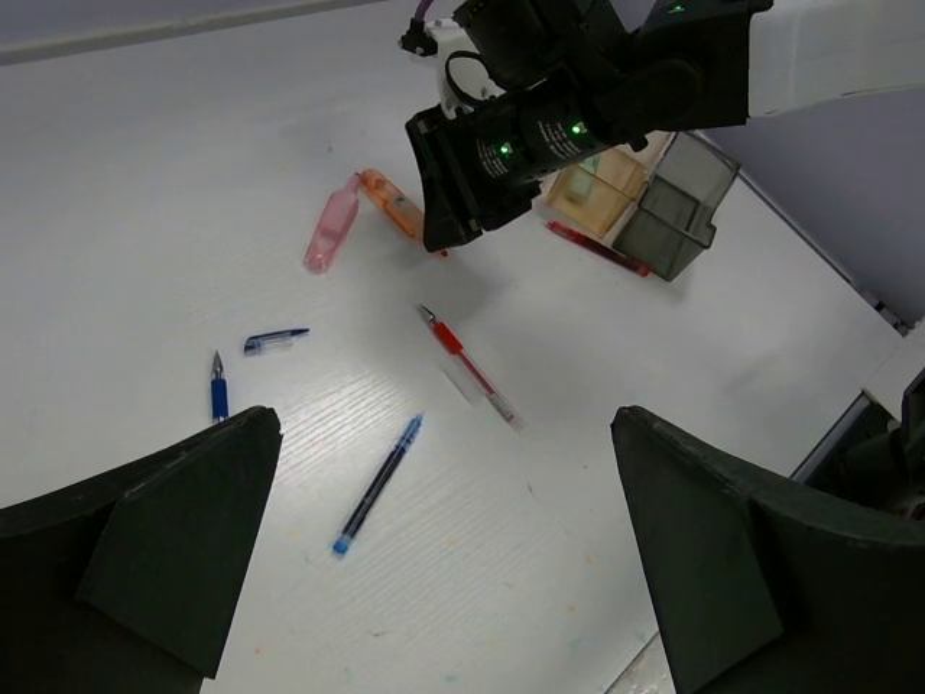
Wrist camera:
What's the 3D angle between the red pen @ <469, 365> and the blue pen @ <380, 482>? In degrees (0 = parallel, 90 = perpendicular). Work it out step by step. Ends: lower <519, 427>; upper <419, 304>
Axis, upper to lower (right, down, forward): x=0.62, y=0.76, z=-0.17
Other ends: upper <422, 415>; lower <335, 554>
Other axis, lower to upper: x=0.44, y=-0.71, z=0.55
Result: 69 degrees.
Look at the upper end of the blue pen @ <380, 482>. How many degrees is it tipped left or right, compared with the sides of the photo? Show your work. Ends: upper <422, 415>; lower <335, 554>
Result: 32 degrees right.
